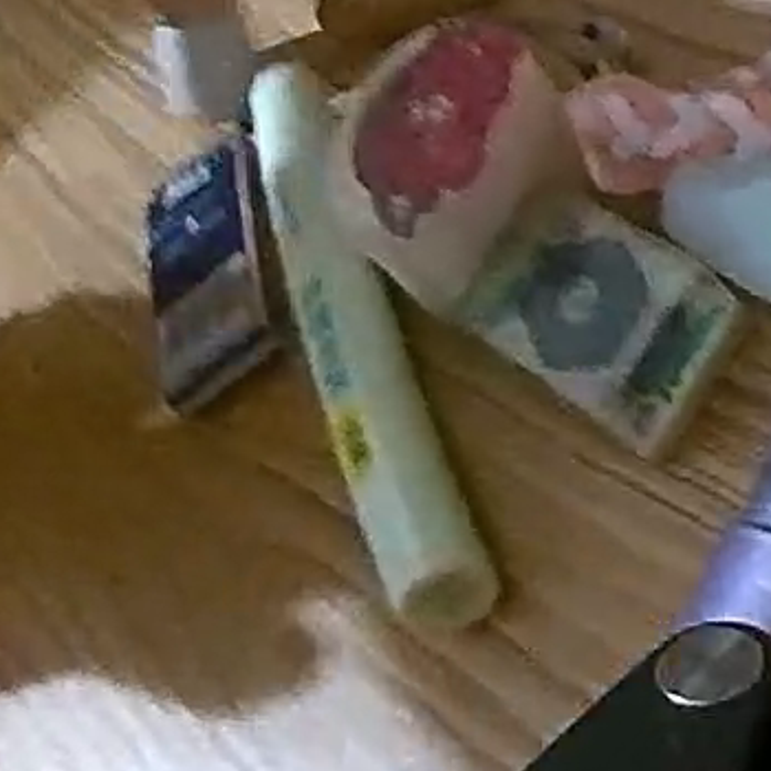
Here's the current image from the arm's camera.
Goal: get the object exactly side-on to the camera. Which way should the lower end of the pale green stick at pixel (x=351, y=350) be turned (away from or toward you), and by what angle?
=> Turn it 44° away from me
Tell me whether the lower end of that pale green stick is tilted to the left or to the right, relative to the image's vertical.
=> Right
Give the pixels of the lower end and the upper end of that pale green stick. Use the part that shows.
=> (x=462, y=628) and (x=272, y=60)
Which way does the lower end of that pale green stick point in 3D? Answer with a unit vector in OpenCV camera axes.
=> (0.26, 0.72, -0.65)
